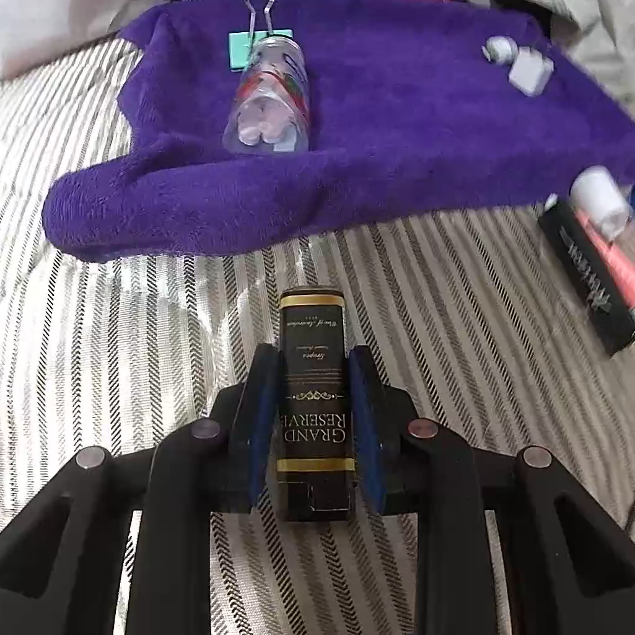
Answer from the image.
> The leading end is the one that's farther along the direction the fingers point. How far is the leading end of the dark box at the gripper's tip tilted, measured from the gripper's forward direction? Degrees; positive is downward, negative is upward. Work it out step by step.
Ends: upper (313, 287); lower (316, 520)
Axis, lower to upper (right, down, forward): x=-0.02, y=-0.92, z=0.38
Fingers: x=-0.02, y=-0.41, z=0.91
Result: -43
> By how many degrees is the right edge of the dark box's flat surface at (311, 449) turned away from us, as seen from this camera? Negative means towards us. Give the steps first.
Normal (right, down, forward): x=0.01, y=-0.35, z=-0.94
Result: 0
